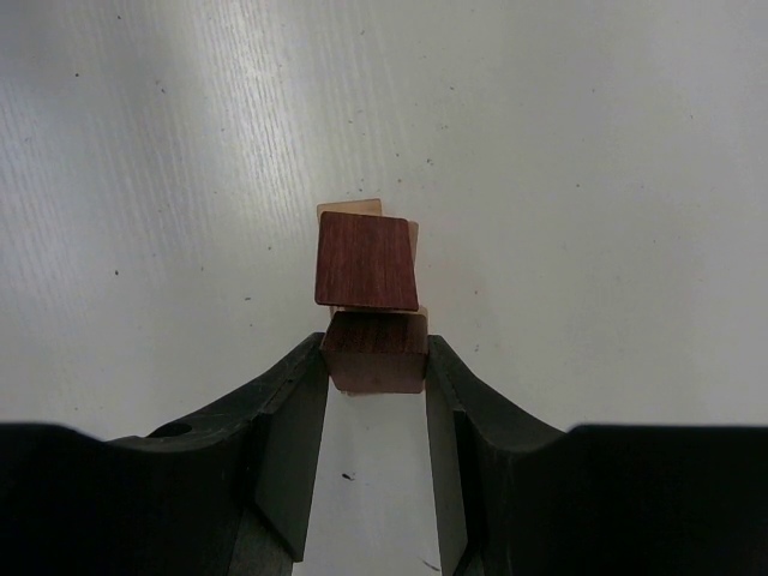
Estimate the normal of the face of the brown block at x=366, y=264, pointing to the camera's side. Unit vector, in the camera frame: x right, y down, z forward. x=0.15, y=-0.48, z=-0.86
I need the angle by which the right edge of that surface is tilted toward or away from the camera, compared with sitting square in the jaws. Away by 10°
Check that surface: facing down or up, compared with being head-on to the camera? Up
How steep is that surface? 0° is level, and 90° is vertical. 32°
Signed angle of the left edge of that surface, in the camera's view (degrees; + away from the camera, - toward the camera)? -8
